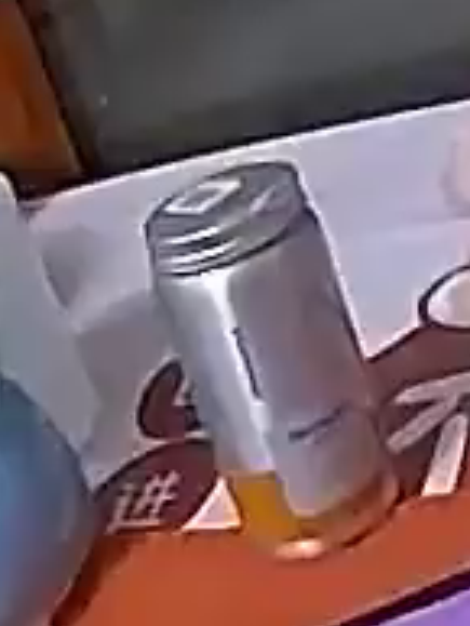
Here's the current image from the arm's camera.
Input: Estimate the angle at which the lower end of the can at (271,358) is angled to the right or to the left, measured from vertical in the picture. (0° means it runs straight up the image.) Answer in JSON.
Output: {"direction": "right", "degrees": 18}
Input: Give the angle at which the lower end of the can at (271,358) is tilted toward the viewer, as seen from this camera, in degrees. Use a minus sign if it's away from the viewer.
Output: -21
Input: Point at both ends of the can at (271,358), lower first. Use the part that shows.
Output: (335,545) and (213,170)
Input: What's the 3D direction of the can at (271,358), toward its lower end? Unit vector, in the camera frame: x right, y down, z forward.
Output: x=0.33, y=0.89, z=0.32
